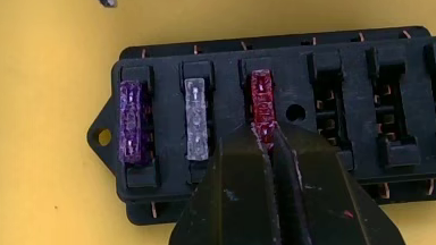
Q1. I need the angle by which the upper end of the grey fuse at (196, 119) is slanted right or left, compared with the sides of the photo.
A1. Left by 4°.

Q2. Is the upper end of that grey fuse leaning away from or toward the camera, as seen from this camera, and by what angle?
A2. Away by 9°.

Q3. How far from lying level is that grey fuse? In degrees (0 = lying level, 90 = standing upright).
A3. 0°.

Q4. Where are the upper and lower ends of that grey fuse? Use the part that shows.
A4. (193, 78) and (199, 160)

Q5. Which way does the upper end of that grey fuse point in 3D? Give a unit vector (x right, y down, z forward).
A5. [-0.08, -0.99, 0.14]

